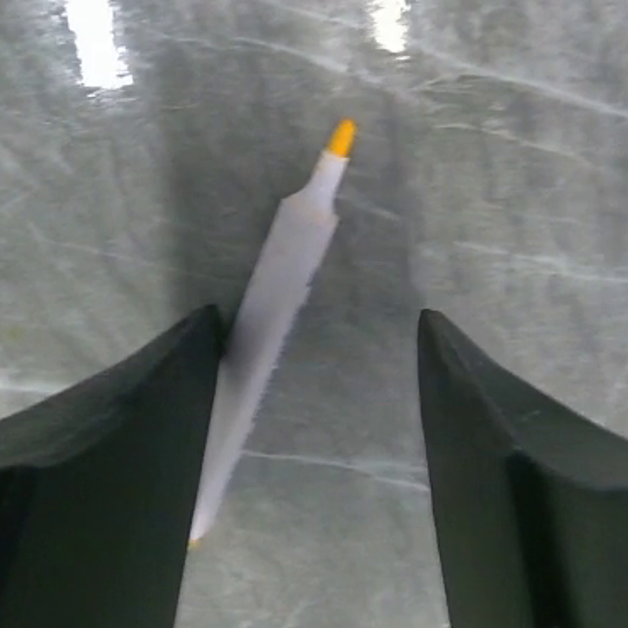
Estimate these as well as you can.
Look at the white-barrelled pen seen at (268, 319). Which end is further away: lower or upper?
The lower end.

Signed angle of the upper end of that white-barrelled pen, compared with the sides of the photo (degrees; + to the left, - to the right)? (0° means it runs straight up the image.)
-21

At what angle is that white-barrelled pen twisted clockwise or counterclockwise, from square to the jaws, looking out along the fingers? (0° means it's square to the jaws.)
24 degrees clockwise.

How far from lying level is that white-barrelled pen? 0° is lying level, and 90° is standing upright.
0 degrees.

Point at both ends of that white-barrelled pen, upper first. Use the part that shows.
(344, 118) and (186, 538)

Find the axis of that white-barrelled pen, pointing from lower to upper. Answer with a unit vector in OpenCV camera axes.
x=0.34, y=-0.85, z=-0.40

